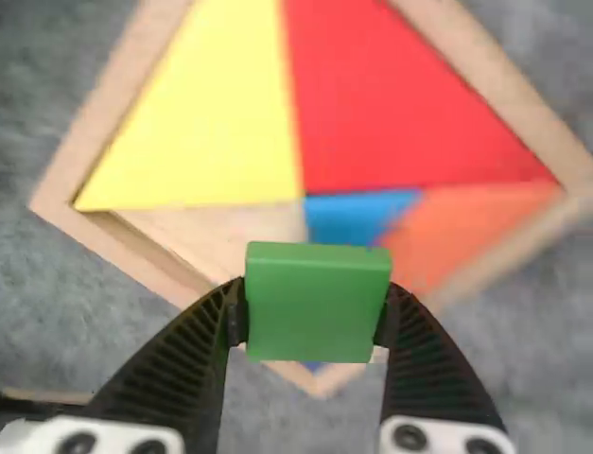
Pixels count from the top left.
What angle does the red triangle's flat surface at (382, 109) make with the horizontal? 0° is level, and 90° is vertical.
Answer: 2 deg.
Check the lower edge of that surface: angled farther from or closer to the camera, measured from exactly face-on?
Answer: Farther.
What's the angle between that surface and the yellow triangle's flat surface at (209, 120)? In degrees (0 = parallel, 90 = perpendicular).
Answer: 1 deg.
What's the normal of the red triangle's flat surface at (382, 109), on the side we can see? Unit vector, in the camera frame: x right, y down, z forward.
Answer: x=0.00, y=0.52, z=-0.85
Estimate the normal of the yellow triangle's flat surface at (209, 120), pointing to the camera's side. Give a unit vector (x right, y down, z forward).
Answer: x=-0.03, y=0.52, z=-0.85
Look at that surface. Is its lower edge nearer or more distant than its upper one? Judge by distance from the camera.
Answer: More distant.
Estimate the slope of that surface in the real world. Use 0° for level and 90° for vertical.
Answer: 2 deg.
